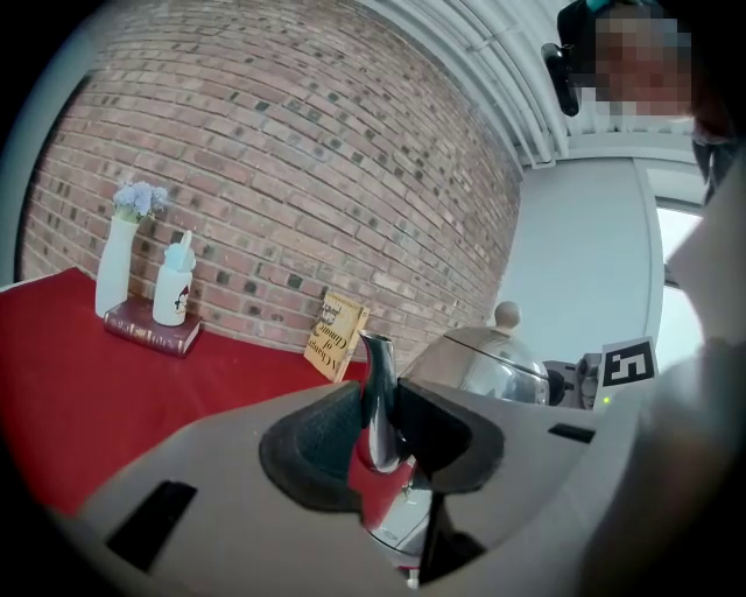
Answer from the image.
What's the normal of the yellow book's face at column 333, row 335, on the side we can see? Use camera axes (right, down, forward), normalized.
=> x=-0.49, y=-0.18, z=-0.85
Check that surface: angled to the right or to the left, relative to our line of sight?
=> left
